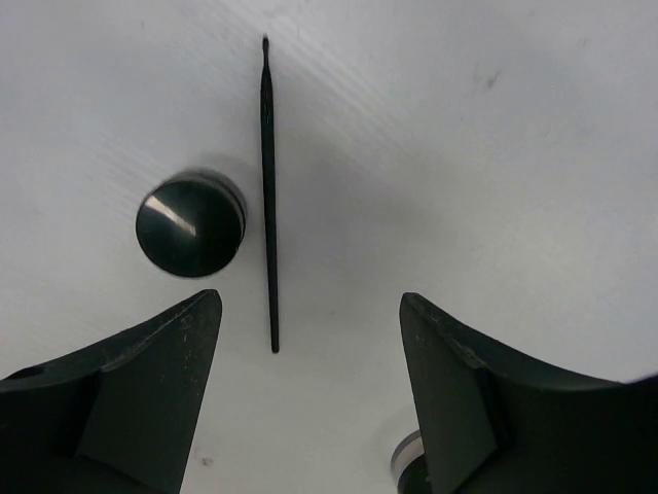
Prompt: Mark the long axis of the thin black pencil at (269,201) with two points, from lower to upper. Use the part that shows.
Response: (275,352) and (264,35)

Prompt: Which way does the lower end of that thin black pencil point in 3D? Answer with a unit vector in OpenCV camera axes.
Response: [-0.01, 0.95, 0.32]

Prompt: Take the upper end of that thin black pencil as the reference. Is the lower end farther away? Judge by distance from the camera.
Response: yes

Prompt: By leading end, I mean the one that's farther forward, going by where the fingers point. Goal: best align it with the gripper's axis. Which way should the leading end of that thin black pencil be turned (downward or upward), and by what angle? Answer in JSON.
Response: {"turn": "down", "degrees": 59}

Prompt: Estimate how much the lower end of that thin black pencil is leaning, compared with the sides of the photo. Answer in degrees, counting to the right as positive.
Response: 2

